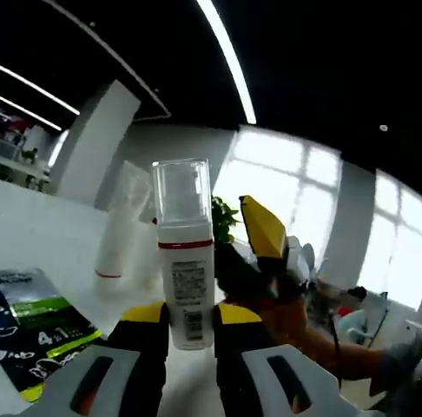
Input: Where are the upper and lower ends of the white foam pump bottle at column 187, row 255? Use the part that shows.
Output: column 183, row 159 and column 192, row 350
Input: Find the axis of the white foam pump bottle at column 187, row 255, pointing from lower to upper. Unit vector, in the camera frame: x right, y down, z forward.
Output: x=-0.04, y=-1.00, z=0.00
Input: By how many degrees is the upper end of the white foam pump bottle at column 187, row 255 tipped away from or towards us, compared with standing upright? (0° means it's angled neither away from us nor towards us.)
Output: Towards by 10°
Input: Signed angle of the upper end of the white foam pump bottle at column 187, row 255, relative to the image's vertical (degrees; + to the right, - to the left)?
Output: -3
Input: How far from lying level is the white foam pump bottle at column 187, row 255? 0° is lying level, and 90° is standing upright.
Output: 63°
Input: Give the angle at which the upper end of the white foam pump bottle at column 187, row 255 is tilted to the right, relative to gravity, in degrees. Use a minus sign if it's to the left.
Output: -25
